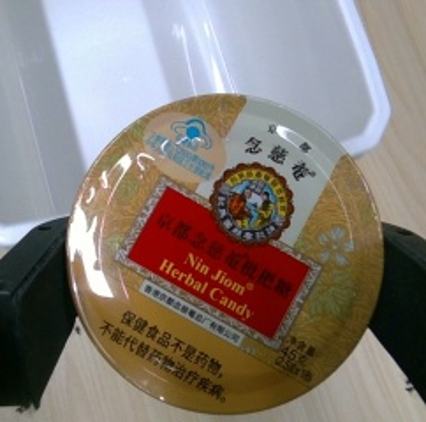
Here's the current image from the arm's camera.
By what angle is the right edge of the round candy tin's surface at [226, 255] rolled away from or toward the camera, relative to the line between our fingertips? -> Away by 2°.
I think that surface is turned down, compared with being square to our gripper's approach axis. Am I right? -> No.
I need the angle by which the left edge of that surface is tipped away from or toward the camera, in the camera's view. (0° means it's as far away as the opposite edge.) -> Toward by 9°.
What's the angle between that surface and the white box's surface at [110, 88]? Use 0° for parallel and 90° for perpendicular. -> 8°.
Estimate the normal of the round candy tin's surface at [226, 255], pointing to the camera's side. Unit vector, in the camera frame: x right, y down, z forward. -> [0.13, -0.04, -0.99]
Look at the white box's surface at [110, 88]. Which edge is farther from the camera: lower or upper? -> Upper.
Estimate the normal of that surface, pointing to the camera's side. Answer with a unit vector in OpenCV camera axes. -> [0.20, -0.16, -0.97]
